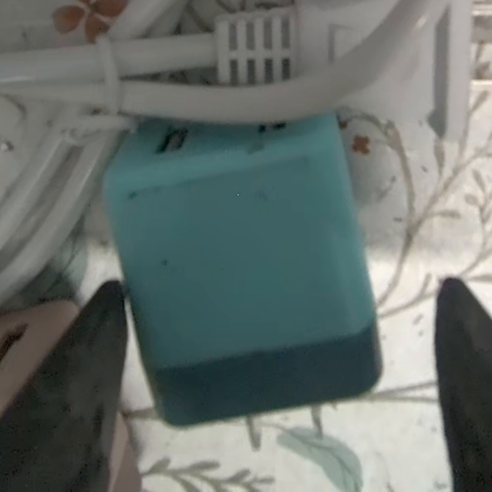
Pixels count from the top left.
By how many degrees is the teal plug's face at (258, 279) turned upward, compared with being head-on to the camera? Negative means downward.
-34
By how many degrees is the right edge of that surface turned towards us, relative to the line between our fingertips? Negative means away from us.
2
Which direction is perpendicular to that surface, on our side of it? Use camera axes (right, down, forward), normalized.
[-0.08, 0.51, -0.85]
